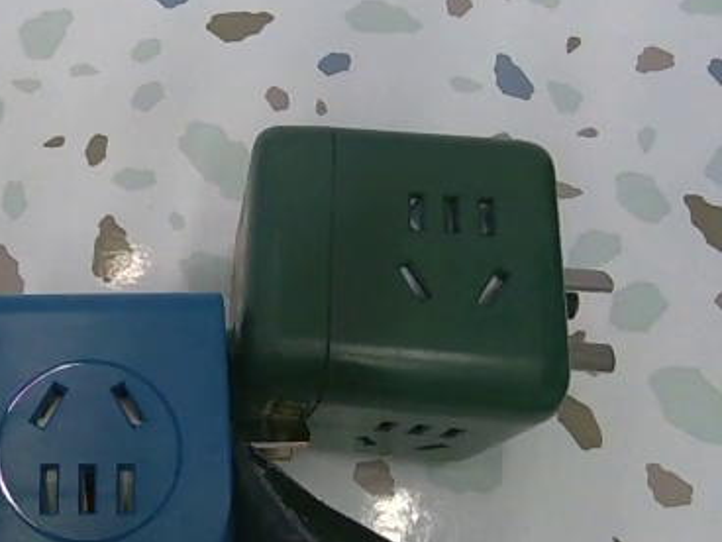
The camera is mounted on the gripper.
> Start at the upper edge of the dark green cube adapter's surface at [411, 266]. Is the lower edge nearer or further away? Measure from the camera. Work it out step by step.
Normal (right, down, forward): (0.21, -0.38, -0.90)
Result: nearer
